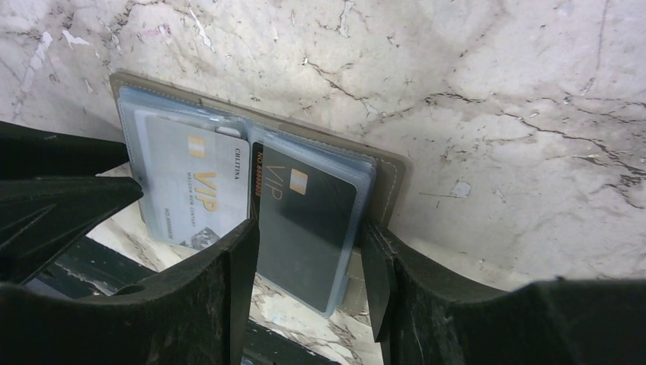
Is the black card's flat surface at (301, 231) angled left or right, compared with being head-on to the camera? Left.
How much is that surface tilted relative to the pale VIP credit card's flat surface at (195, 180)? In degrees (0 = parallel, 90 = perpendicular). 8 deg.
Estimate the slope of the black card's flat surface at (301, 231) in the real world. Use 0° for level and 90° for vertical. 4 deg.
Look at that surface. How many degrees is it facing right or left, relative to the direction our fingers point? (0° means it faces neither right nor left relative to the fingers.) 28 deg left.
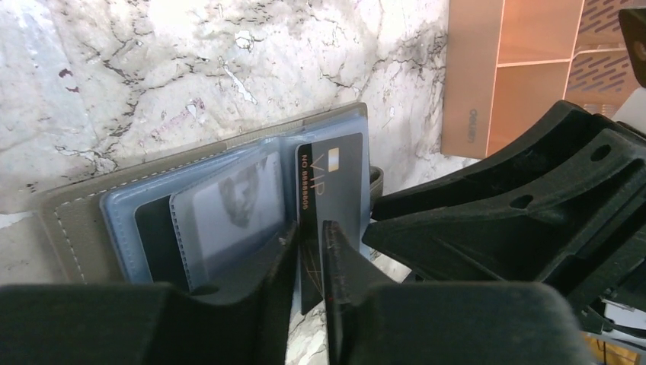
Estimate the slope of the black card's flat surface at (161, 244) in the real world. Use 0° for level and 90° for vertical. 6 deg.
